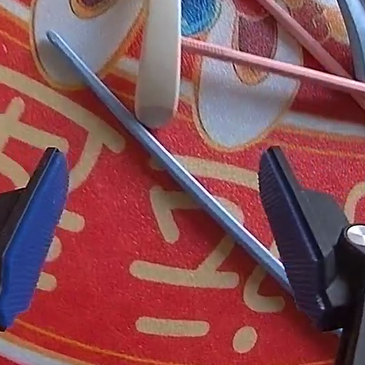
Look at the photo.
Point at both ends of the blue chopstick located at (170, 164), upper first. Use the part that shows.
(47, 31) and (299, 290)
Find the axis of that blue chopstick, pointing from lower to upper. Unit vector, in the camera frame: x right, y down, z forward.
[-0.69, -0.72, -0.09]
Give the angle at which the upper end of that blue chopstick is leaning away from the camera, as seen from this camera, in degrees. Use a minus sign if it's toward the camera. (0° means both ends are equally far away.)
-3
